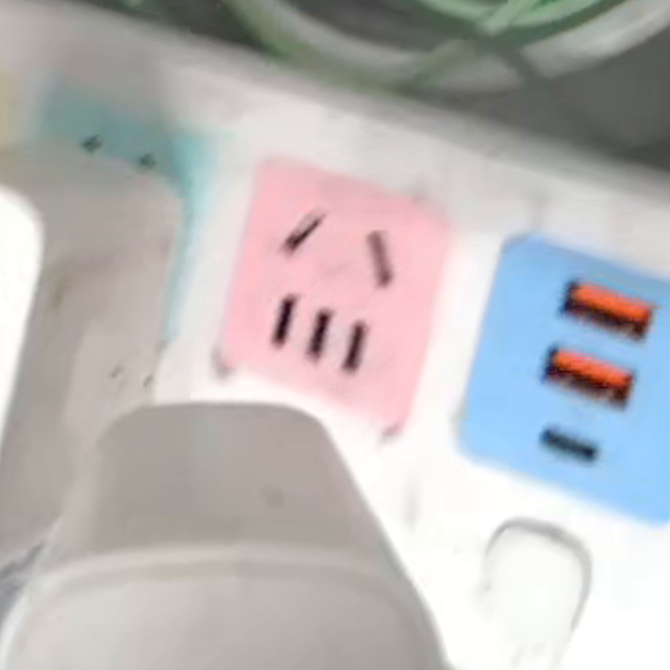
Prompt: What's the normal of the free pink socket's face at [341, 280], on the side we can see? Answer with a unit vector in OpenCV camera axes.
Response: [-0.28, 0.16, -0.95]

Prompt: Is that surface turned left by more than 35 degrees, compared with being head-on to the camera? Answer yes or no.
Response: no

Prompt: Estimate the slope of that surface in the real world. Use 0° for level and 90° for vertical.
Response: 6 degrees

